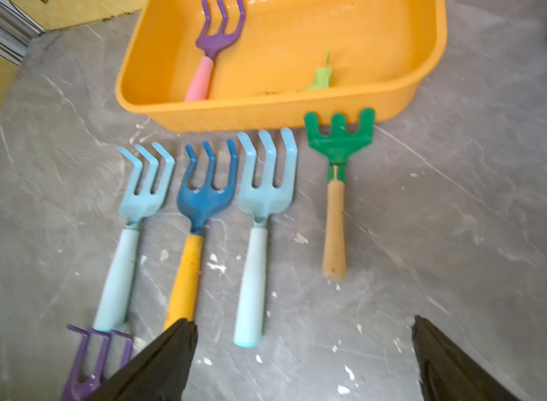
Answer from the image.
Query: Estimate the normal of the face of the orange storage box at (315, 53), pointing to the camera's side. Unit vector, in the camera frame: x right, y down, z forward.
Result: (-0.30, -0.30, -0.91)
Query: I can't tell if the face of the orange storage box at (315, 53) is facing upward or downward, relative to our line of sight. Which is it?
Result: upward
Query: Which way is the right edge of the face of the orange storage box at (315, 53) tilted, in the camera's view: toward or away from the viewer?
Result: toward the viewer
